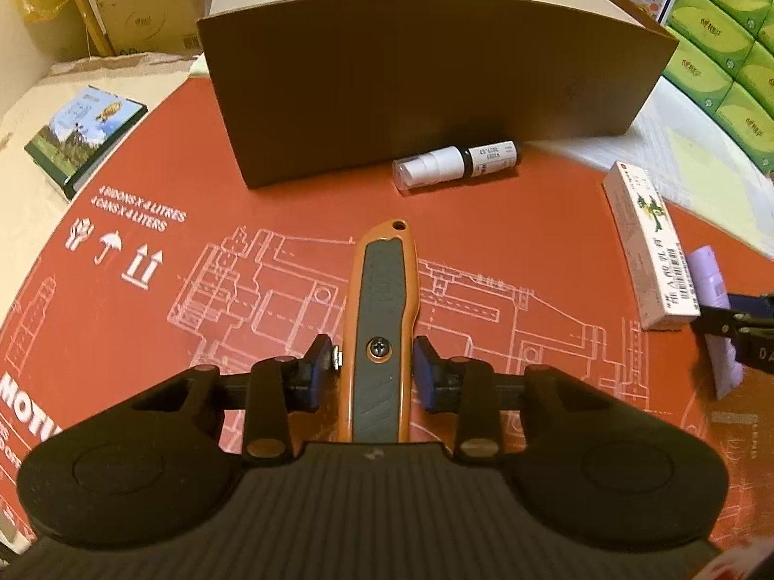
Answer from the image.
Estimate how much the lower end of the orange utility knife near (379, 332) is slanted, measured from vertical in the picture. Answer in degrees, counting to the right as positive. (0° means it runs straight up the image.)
-5
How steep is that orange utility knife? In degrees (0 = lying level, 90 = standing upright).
3°
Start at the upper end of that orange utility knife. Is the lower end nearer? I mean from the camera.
yes
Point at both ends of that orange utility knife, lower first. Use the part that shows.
(370, 443) and (388, 219)
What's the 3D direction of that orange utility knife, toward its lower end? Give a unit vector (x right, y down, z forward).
(-0.06, 0.87, -0.49)
